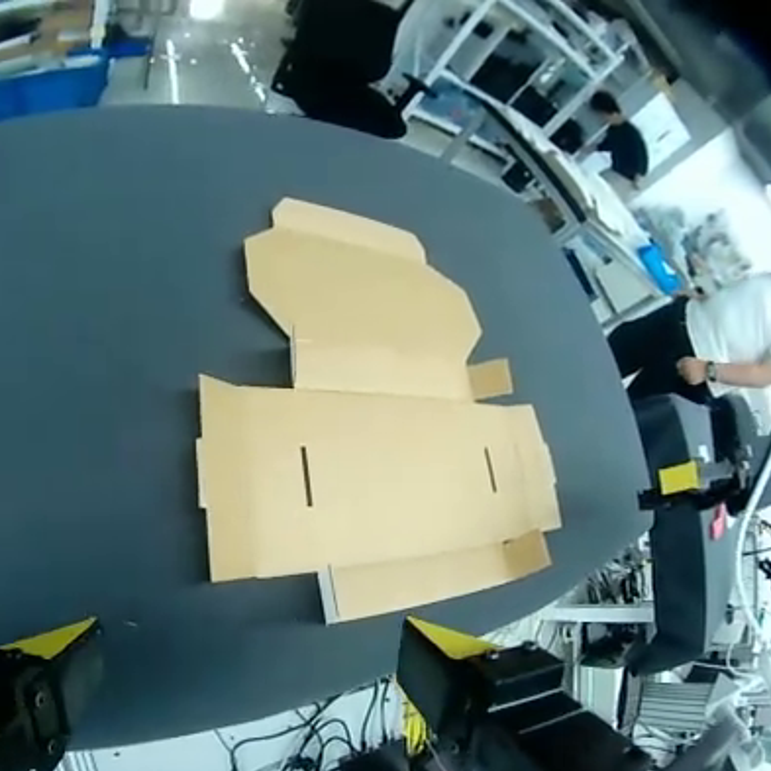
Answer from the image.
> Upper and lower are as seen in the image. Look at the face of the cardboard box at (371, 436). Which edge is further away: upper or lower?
upper
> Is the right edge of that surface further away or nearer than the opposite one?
further away
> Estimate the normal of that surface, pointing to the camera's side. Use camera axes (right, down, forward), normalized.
[0.52, -0.41, -0.75]
